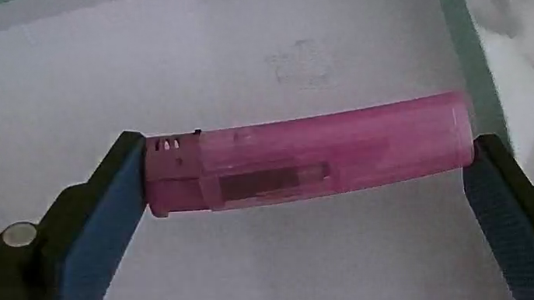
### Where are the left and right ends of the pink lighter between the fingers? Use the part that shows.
(142, 183) and (471, 122)

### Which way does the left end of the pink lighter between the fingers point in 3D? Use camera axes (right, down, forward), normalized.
[-0.98, 0.17, 0.01]

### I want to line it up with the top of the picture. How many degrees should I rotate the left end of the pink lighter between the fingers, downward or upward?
Turn it 11° up

